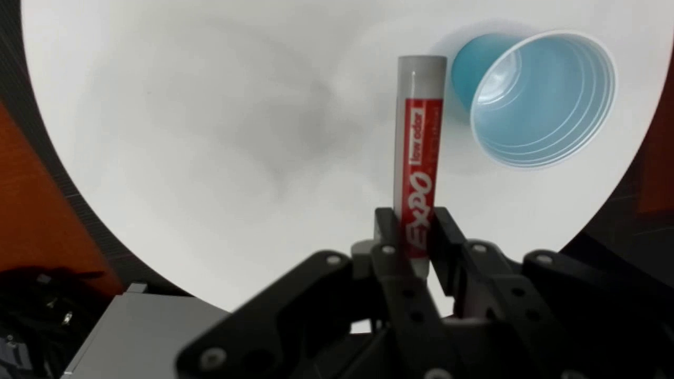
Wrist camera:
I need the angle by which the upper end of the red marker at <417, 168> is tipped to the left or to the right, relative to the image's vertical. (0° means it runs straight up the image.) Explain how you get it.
Ends: upper <422, 55>; lower <412, 278>
Result: to the right by 2 degrees
